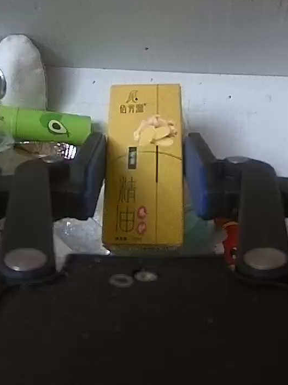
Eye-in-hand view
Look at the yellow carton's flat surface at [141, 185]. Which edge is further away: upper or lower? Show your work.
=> Normal (right, down, forward): (-0.10, -0.27, -0.96)
Result: upper
